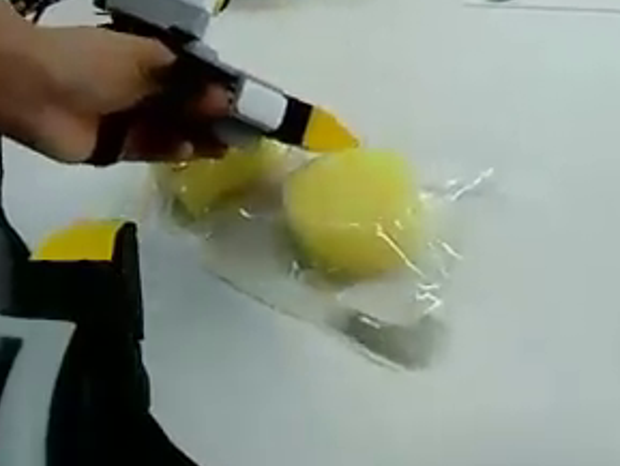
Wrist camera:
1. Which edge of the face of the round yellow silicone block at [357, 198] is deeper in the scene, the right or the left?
left
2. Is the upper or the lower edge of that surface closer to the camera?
lower
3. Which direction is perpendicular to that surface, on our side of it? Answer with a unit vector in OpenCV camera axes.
[-0.34, -0.59, -0.74]
